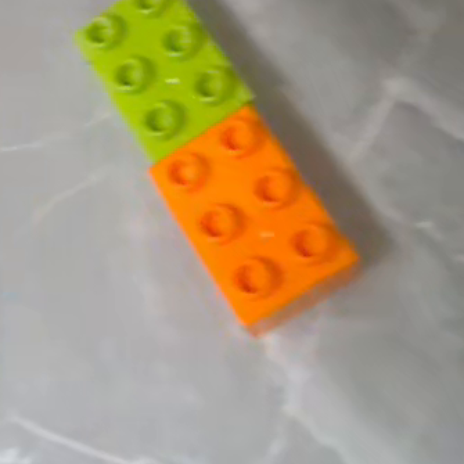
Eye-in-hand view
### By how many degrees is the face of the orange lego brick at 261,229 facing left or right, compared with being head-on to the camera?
Left by 6°.

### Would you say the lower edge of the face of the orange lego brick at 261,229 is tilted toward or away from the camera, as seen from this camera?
Toward.

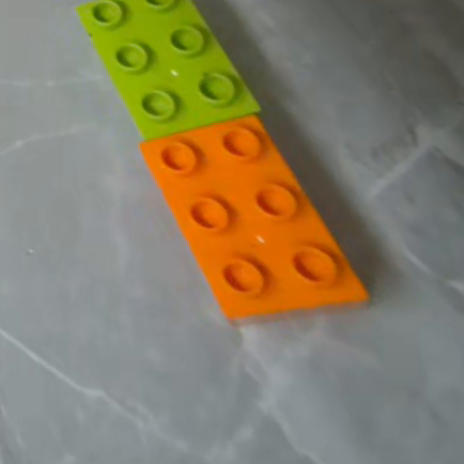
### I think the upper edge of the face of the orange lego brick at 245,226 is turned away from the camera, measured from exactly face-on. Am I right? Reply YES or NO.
YES

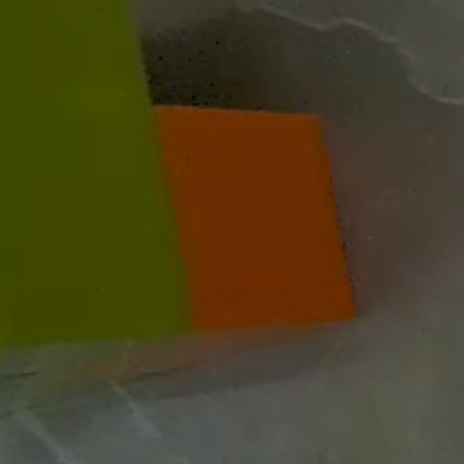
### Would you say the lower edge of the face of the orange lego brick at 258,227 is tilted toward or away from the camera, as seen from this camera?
Toward.

